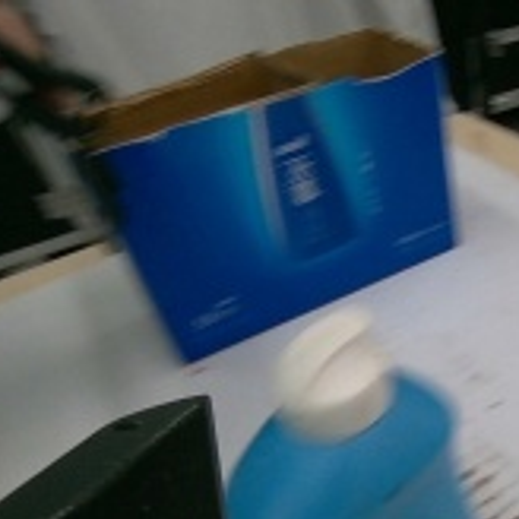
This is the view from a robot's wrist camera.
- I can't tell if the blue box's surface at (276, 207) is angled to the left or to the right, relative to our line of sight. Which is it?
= Right
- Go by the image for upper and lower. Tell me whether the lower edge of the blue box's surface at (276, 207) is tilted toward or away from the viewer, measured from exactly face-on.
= Away
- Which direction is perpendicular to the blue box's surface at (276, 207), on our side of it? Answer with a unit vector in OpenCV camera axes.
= (0.34, 0.39, -0.86)
